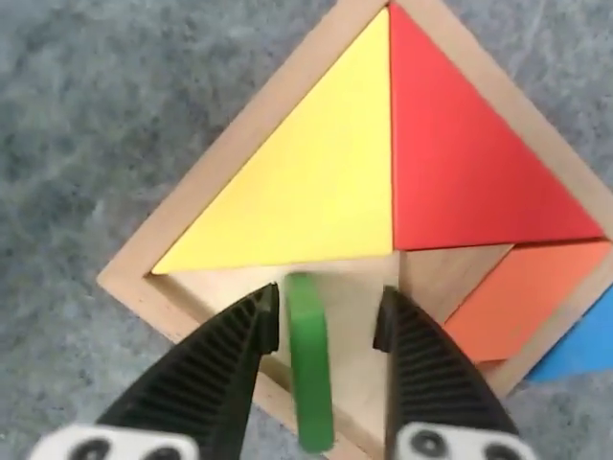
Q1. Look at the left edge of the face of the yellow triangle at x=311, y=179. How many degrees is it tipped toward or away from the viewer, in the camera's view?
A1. Toward by 6 deg

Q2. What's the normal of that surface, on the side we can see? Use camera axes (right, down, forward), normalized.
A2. [0.08, 0.15, -0.99]

